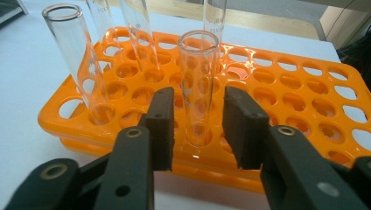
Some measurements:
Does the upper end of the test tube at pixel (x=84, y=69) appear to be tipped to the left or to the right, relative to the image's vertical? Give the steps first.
Ends: upper (x=60, y=4); lower (x=105, y=123)
Result: To the left
